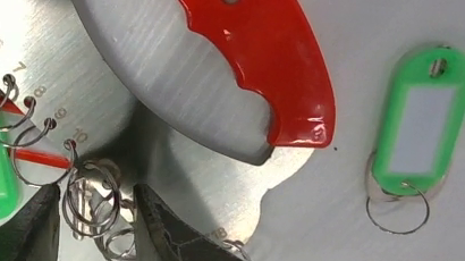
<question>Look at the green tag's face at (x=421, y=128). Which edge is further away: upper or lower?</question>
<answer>lower</answer>
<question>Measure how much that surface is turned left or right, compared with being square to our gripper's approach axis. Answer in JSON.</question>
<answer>{"direction": "left", "degrees": 10}</answer>
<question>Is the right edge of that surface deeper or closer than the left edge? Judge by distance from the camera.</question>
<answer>deeper</answer>
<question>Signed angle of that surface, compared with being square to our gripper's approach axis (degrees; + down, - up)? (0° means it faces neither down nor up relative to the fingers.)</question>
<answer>-28</answer>
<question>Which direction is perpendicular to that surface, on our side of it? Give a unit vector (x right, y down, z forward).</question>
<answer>x=0.12, y=0.36, z=-0.93</answer>
